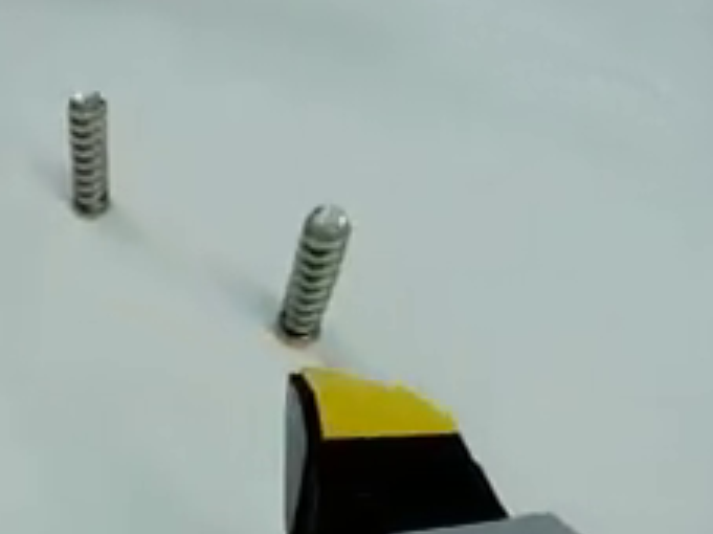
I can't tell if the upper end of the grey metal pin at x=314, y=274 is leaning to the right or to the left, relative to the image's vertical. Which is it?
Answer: right
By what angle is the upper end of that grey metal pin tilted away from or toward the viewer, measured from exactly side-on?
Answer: 46° toward
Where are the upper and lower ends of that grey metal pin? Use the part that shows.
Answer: x=334, y=206 and x=291, y=341
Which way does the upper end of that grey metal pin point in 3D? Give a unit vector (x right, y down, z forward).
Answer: (0.24, -0.68, -0.70)
